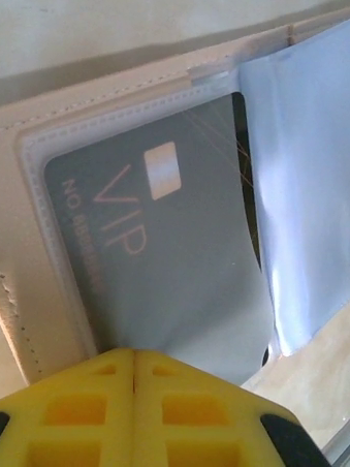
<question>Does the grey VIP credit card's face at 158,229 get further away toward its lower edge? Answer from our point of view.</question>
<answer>Yes</answer>
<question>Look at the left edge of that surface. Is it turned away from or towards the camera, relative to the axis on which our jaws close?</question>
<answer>Towards</answer>
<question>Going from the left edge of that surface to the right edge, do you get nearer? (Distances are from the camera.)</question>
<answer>No</answer>
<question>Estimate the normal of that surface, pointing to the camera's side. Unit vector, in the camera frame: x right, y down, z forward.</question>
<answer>(0.65, 0.18, -0.74)</answer>
